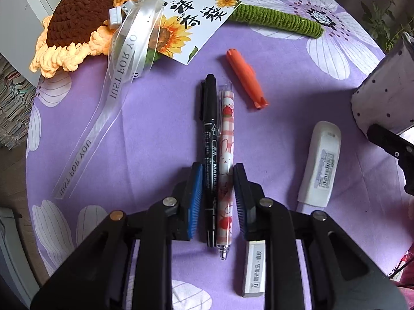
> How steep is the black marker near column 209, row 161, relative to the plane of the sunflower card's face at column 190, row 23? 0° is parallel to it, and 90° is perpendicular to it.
7°
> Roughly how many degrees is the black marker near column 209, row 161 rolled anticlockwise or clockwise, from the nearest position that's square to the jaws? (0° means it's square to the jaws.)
anticlockwise by 2°
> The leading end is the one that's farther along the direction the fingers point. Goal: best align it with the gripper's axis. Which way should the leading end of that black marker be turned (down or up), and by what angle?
turn it down by 54°
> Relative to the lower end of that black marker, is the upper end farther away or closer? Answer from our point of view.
farther away
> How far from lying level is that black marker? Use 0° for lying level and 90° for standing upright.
2°
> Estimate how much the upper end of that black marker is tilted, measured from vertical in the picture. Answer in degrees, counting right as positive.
-1
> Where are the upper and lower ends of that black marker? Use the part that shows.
column 208, row 74 and column 212, row 246
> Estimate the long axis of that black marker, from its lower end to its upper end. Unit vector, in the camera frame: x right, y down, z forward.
[-0.01, -0.98, 0.18]
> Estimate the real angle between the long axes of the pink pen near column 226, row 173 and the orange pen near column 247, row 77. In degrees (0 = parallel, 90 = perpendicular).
23°
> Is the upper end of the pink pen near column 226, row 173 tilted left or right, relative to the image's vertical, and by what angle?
right by 2°
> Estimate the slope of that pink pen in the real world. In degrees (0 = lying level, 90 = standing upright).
2°
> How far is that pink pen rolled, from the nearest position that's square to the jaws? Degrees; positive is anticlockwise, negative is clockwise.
-2
